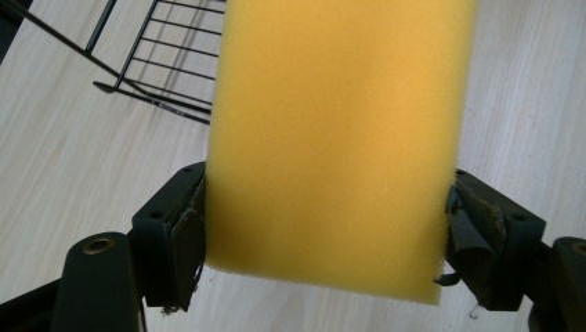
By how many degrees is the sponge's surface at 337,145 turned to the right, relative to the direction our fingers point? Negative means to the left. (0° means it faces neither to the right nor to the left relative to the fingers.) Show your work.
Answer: Normal (right, down, forward): [-0.10, 0.05, -0.99]
Fingers: [0.00, -0.30, 0.95]
Result: -6
